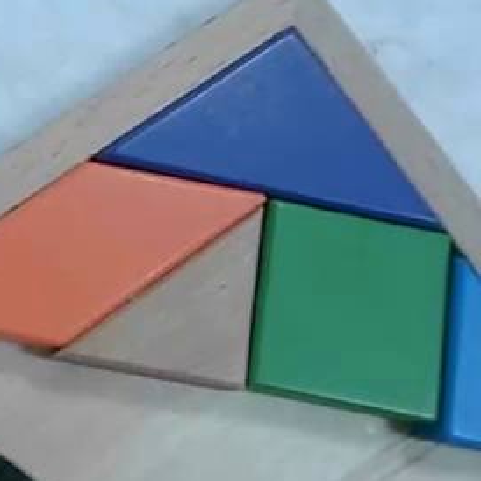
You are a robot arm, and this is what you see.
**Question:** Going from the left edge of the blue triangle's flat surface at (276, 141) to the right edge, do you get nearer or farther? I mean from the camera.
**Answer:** farther

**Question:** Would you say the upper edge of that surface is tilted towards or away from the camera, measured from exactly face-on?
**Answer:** away

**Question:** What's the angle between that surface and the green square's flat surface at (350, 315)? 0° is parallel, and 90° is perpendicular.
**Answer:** 1 deg

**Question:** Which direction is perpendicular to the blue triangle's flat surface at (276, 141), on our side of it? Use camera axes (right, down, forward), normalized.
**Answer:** (0.42, -0.22, -0.88)

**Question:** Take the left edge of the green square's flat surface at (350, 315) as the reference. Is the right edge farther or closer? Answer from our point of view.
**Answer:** farther

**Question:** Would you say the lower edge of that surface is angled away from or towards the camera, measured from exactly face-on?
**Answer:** towards

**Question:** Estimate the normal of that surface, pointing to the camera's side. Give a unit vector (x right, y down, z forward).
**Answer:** (0.42, -0.21, -0.88)

